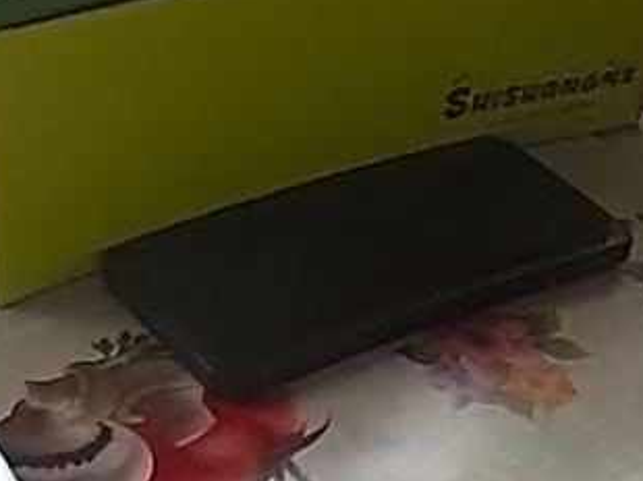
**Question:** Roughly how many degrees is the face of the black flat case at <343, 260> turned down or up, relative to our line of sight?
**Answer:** 52° up

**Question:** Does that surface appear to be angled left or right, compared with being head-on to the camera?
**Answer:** right

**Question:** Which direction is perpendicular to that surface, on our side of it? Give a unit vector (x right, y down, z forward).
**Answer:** [0.09, -0.80, -0.60]

